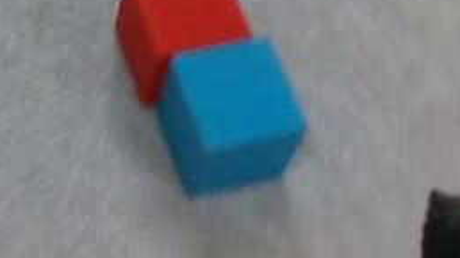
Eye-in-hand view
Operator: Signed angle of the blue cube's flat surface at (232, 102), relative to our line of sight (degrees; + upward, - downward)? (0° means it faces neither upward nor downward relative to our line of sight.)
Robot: 28
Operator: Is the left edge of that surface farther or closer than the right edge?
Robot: closer
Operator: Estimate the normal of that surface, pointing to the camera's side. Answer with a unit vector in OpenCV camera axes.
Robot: (0.18, -0.44, -0.88)
